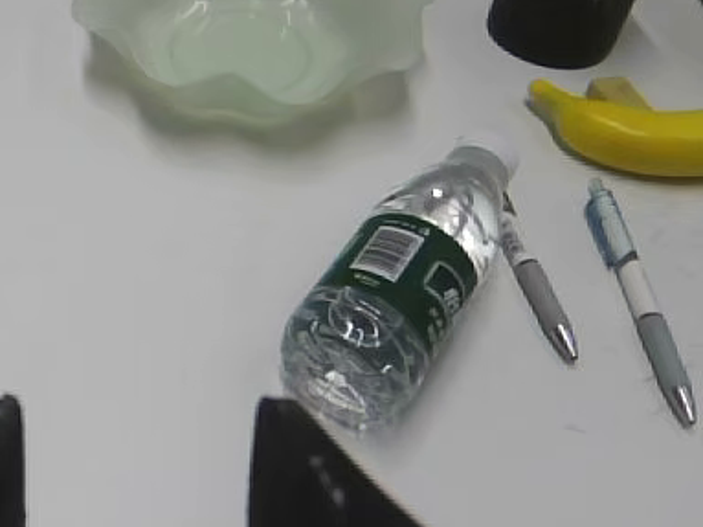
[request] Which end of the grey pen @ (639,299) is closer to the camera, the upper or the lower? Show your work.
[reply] Ends: upper (589,180); lower (691,426)
Axis, lower to upper (right, down, forward): [-0.12, -0.78, 0.62]
Result: The lower end.
